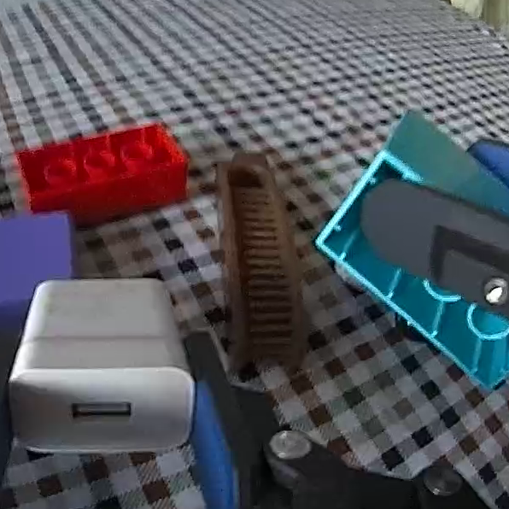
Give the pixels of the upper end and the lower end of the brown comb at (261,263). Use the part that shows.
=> (241,152) and (276,374)
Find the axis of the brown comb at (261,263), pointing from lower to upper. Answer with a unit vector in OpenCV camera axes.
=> x=-0.12, y=-0.73, z=0.67
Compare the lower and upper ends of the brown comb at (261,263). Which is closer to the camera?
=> the lower end
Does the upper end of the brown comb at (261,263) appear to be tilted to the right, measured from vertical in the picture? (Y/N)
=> N
